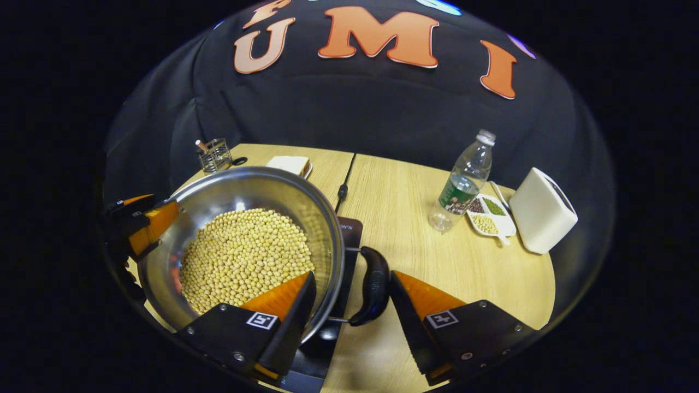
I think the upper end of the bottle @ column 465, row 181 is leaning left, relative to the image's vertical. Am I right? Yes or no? no
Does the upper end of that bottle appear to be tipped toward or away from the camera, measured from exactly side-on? toward the camera
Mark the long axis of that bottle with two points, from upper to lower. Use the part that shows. column 488, row 131 and column 435, row 228
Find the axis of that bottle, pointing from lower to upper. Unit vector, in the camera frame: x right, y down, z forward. x=0.16, y=-0.81, z=-0.57
